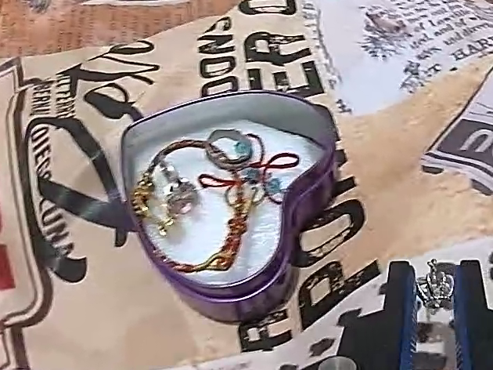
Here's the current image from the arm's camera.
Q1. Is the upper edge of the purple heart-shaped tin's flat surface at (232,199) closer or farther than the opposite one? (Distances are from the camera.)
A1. farther

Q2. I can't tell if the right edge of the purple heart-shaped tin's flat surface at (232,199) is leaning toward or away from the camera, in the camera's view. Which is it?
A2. toward

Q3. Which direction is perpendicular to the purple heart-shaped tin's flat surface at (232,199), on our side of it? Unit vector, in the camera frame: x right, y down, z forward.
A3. [-0.21, -0.59, -0.78]

